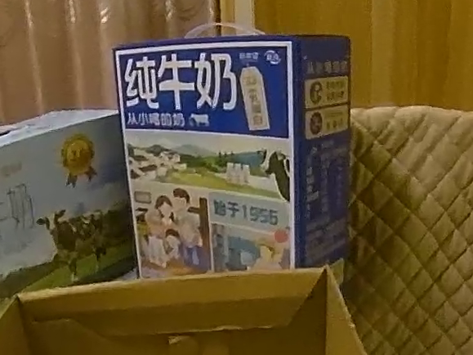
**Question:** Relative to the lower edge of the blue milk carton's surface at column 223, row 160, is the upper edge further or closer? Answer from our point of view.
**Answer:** closer

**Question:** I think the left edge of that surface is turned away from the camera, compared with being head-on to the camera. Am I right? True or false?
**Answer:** true

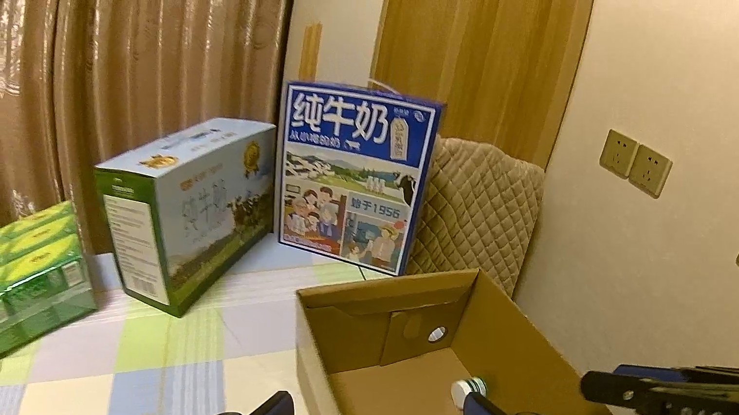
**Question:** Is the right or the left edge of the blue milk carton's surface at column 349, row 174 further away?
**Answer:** left

